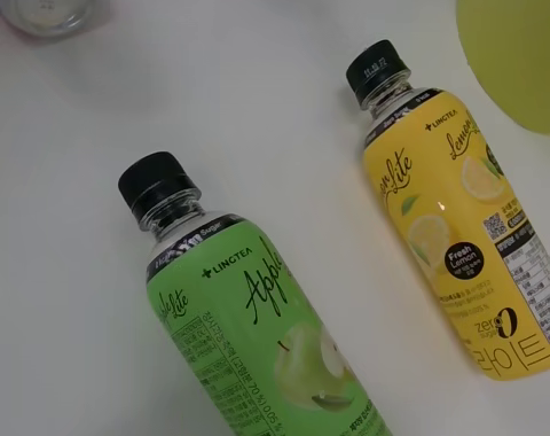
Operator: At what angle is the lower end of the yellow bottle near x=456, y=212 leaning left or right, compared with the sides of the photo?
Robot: 28 degrees right.
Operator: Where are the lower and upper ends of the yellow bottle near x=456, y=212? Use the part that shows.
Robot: x=540, y=371 and x=367, y=49
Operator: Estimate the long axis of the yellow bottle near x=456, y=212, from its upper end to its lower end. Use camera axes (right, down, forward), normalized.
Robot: (0.49, 0.85, -0.19)
